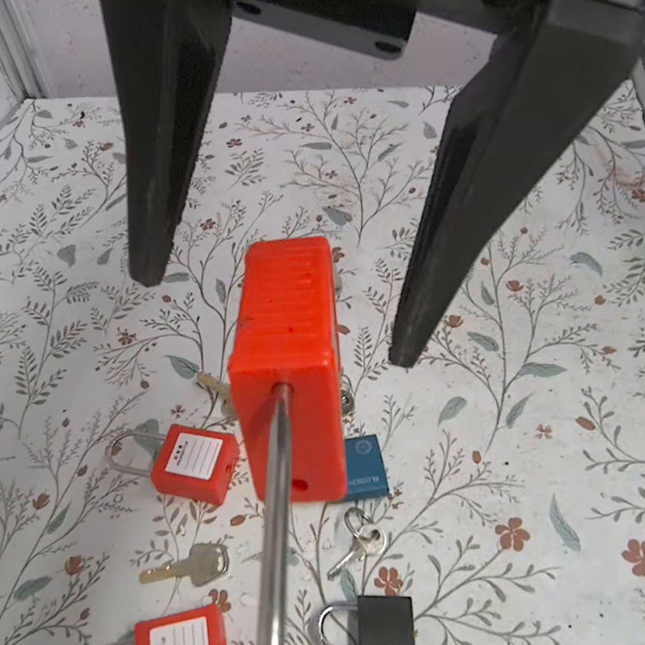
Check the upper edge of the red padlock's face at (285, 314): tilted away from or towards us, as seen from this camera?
Away
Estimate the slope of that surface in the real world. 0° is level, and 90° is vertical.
9 degrees
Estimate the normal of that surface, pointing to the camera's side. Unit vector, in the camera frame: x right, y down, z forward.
x=-0.04, y=-0.79, z=-0.61
